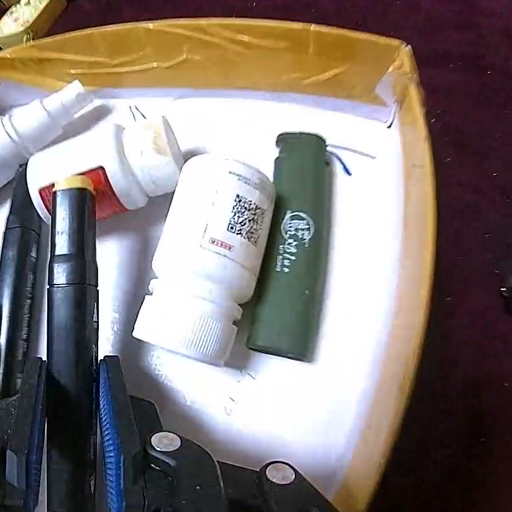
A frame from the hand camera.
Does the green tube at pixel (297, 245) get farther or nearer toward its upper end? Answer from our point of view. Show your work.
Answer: Ends: upper (304, 132); lower (277, 356)
Axis, lower to upper (right, down, forward): (0.17, -0.92, 0.34)
Result: farther
